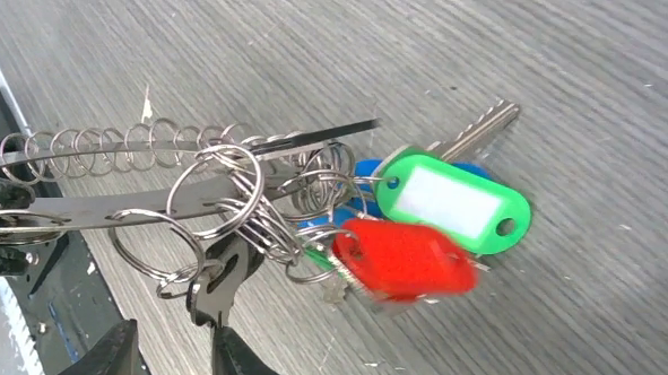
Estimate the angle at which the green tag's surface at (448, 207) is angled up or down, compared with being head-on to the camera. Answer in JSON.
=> {"direction": "up", "degrees": 2}
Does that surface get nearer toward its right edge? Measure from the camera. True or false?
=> true
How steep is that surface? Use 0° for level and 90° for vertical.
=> 7 deg
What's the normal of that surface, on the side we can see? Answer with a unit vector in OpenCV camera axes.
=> (-0.40, -0.07, -0.91)
